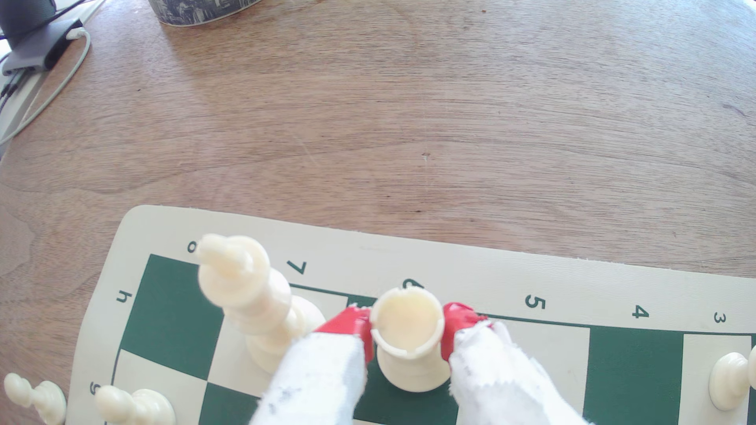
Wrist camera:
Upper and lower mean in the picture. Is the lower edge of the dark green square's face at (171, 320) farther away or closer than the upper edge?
Closer
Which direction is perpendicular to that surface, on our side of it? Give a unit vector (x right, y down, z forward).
[-0.07, -0.52, -0.85]
